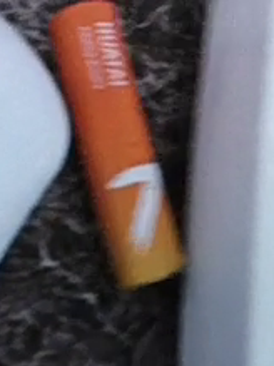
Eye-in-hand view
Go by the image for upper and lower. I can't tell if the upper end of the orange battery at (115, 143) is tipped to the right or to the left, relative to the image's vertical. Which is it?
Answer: left
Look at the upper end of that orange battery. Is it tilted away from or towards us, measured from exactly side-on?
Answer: away
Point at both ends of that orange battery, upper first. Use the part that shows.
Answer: (77, 4) and (158, 281)
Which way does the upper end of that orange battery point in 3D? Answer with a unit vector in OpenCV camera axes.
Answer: [-0.31, -0.95, 0.11]
